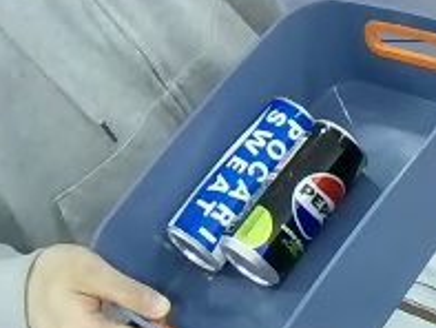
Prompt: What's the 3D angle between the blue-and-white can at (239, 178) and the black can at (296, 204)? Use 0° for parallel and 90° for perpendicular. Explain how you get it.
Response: Ends: upper (300, 105); lower (180, 253)
Axis, lower to upper (right, down, forward): x=0.61, y=-0.72, z=0.33
Other ends: upper (350, 136); lower (244, 274)
Other axis, lower to upper: x=0.61, y=-0.74, z=0.28
Result: 3°.

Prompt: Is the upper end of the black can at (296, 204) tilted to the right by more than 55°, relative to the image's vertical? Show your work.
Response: Ends: upper (350, 136); lower (244, 274)
Result: No.

